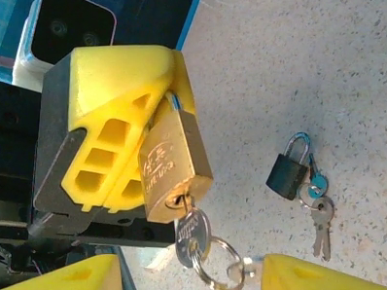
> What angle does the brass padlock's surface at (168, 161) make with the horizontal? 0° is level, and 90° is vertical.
16°
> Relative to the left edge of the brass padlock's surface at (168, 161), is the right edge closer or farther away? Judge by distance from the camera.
Closer
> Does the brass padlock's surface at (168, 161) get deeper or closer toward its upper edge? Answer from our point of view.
Deeper
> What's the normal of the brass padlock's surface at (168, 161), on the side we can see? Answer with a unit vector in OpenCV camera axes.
x=-0.73, y=-0.30, z=-0.61
